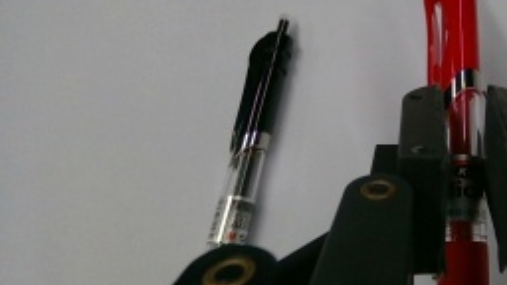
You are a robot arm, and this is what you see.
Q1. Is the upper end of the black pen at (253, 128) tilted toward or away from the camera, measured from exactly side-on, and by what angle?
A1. away by 20 degrees

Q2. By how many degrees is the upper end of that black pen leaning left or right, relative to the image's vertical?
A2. right by 13 degrees

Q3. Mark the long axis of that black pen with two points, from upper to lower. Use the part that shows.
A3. (279, 17) and (225, 250)

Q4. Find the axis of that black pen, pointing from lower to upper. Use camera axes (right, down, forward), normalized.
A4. (0.19, -0.94, 0.29)

